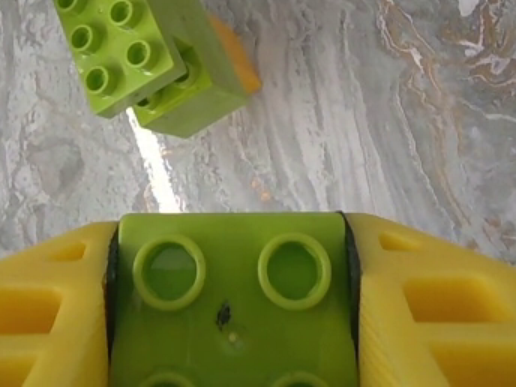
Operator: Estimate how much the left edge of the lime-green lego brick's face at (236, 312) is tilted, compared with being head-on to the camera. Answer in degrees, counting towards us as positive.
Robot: 1
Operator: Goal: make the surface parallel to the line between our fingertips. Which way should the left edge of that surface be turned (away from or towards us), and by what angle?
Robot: turn it 1° away from us
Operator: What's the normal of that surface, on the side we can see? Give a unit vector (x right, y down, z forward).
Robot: (0.06, -0.23, -0.97)
